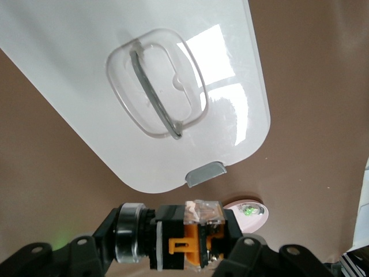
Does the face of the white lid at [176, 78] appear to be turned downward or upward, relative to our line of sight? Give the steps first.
Normal (right, down, forward): [0.15, 0.57, -0.81]
Result: Down.

